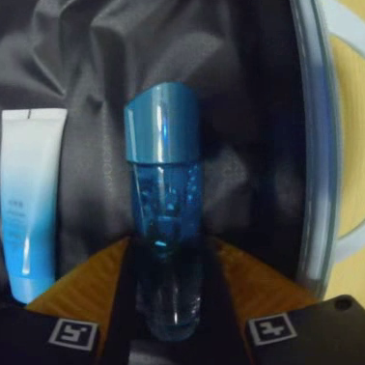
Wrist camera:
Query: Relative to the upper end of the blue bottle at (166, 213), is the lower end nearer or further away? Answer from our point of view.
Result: Further away
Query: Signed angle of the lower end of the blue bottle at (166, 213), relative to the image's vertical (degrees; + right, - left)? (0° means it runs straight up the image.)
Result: 3
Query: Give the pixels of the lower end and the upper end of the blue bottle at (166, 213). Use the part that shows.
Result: (174, 341) and (160, 82)
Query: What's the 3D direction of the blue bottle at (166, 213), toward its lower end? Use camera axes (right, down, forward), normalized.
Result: x=0.04, y=0.97, z=0.24
